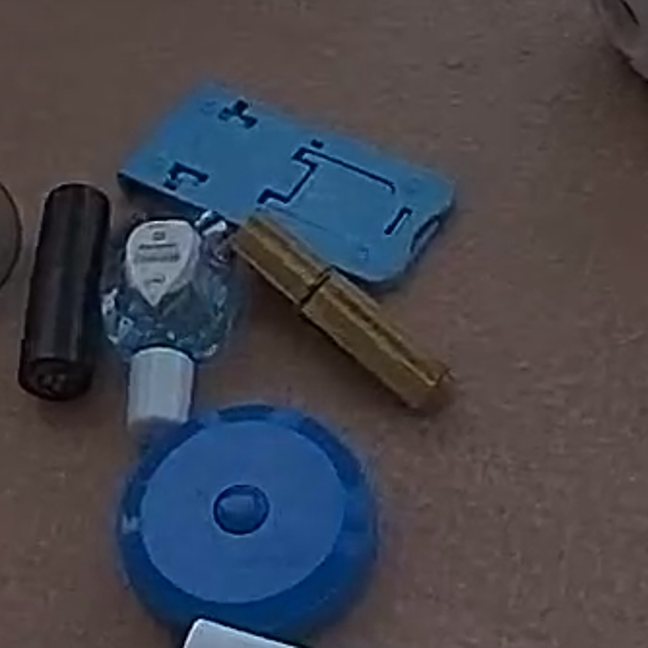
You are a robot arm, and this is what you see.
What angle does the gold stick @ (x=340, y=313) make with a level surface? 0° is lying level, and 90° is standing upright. 6°
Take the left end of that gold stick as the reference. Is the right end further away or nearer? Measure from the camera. Nearer
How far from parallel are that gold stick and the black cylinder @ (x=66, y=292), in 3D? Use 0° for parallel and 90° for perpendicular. 42°
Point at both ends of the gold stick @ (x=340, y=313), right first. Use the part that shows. (x=443, y=402) and (x=237, y=223)
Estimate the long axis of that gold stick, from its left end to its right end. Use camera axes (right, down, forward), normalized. [0.68, 0.60, -0.43]
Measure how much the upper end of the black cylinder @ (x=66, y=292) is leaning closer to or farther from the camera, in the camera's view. 37° farther from the camera
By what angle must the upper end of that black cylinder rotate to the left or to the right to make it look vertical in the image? Turn it 8° to the left
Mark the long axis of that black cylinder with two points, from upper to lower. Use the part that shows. (x=81, y=183) and (x=52, y=401)
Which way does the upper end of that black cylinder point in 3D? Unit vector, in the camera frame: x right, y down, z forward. [-0.02, -0.81, 0.58]
